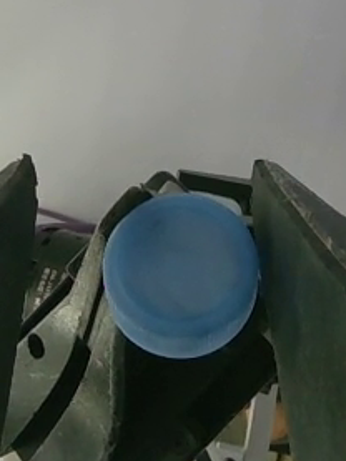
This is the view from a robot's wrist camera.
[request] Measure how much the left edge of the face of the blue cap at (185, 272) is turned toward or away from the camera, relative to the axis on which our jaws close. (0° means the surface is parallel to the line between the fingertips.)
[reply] 7° away from the camera.
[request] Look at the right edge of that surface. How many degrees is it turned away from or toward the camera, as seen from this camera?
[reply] 5° toward the camera.
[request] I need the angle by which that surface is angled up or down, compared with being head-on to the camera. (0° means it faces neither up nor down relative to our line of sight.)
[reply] 16° up.
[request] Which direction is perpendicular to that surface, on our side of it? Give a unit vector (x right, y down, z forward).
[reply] [-0.10, -0.32, -0.94]
